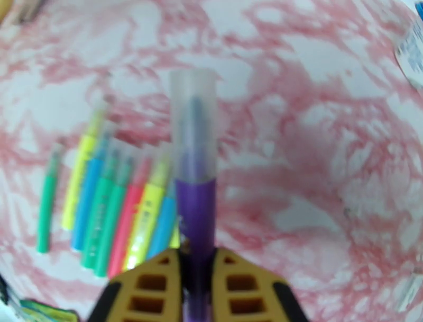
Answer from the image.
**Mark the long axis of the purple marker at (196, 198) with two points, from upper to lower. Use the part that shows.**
(193, 69) and (199, 321)

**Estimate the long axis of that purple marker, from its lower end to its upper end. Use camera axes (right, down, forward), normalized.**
[-0.01, -0.98, -0.21]

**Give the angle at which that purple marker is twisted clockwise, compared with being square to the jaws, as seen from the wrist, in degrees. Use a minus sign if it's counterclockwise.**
0

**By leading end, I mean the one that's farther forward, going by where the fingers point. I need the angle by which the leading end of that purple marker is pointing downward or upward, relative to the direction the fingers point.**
Up by 73 degrees

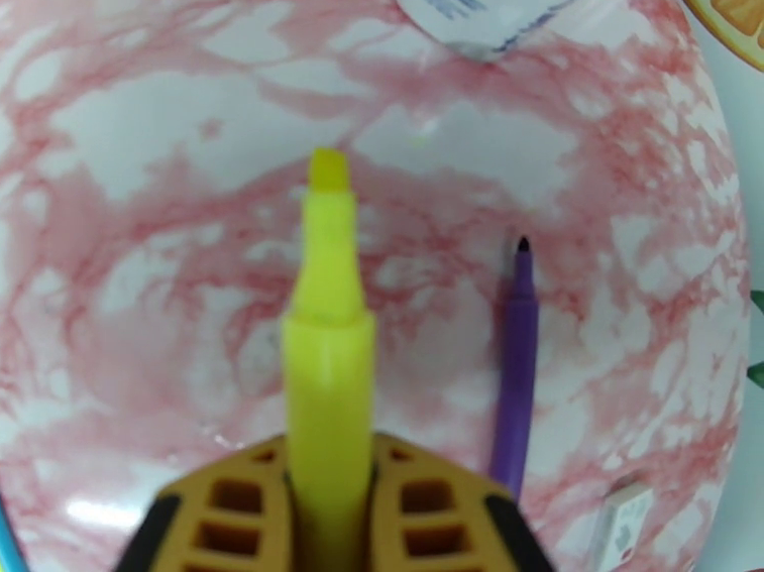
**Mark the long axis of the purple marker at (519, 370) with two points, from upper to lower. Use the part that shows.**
(522, 237) and (502, 500)

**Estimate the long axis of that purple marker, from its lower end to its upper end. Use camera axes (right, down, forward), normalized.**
[0.04, -1.00, 0.08]

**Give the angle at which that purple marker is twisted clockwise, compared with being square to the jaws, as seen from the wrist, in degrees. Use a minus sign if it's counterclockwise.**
5

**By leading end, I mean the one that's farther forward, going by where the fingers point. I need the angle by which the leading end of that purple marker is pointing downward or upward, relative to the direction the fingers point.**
Up by 53 degrees

